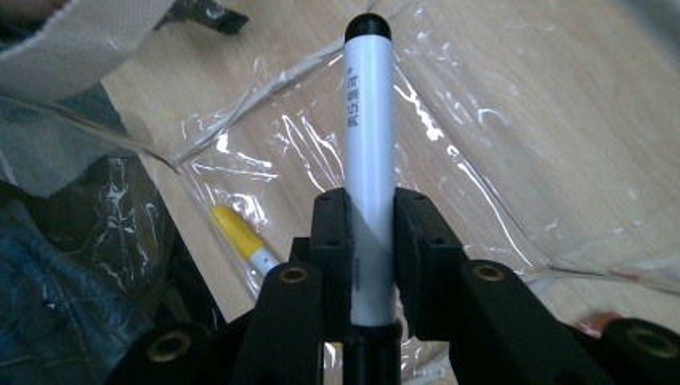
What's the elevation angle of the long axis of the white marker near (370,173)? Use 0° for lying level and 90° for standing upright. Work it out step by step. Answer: Ends: upper (368,14); lower (372,325)
Axis, lower to upper (right, down, forward): (0.00, -0.99, 0.11)
Up: (-0.02, -0.13, -0.99)
Result: 1 degree.
